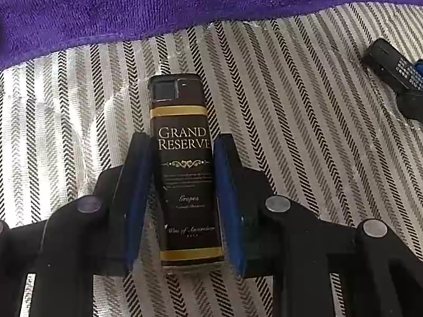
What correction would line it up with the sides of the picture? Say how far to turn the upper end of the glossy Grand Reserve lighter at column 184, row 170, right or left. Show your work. Ends: upper column 176, row 74; lower column 192, row 266
Result: Turn it 5° right.
